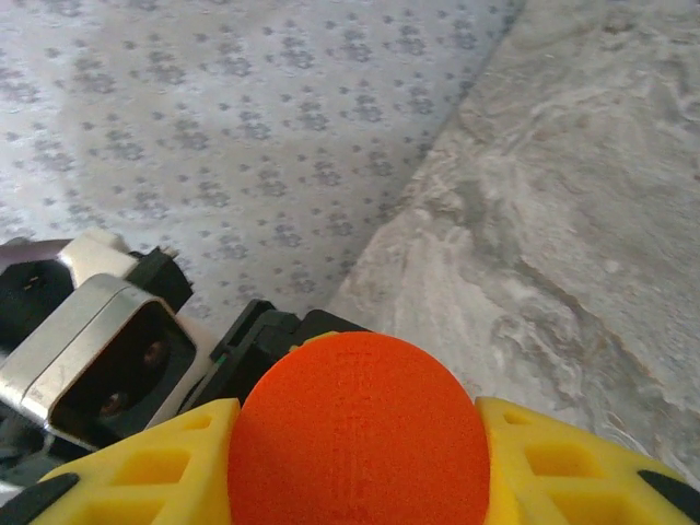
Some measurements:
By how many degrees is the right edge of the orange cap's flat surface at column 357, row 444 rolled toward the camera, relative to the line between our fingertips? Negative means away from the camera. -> 1
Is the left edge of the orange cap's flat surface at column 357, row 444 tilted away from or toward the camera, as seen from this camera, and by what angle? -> 1° away
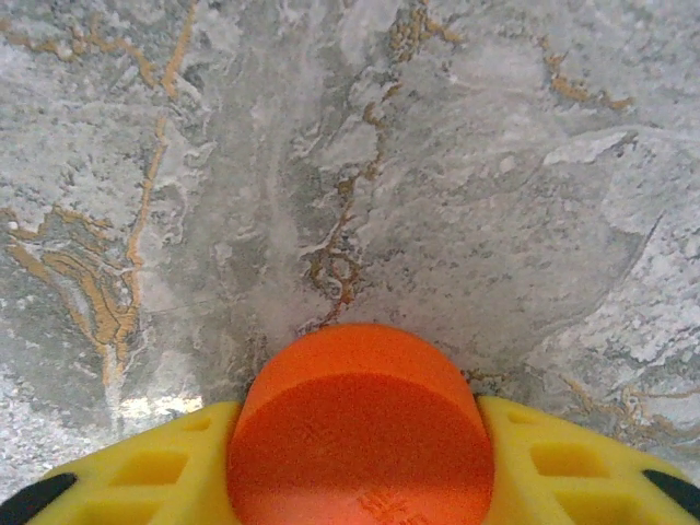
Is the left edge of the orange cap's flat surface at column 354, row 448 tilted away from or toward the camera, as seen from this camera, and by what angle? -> 1° away
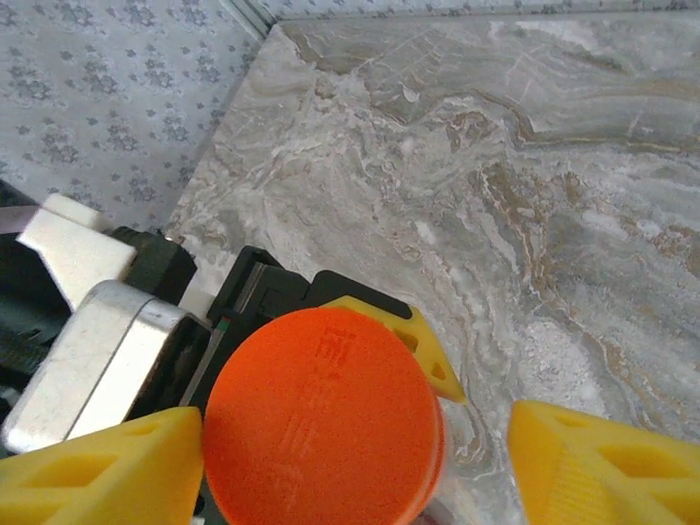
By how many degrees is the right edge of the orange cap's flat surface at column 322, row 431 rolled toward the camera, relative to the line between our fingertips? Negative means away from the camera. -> 7
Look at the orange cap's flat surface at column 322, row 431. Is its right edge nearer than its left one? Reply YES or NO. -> YES
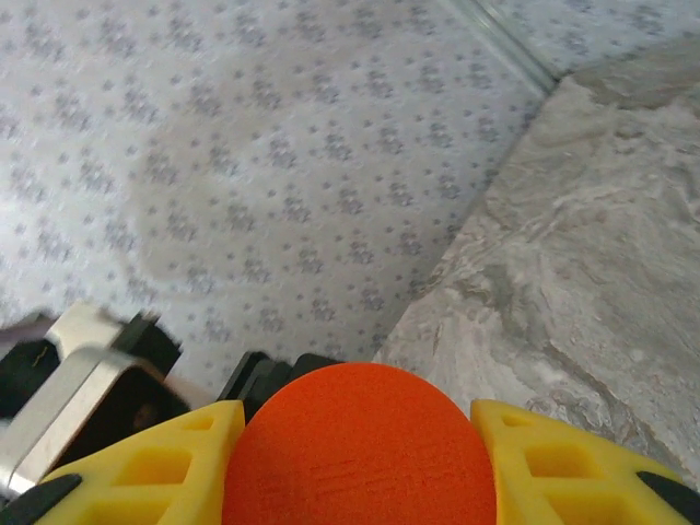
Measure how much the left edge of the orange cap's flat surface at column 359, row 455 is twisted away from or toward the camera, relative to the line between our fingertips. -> 1° away
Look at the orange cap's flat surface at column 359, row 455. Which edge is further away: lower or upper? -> Upper
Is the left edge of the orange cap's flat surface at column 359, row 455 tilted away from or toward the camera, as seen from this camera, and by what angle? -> 1° away
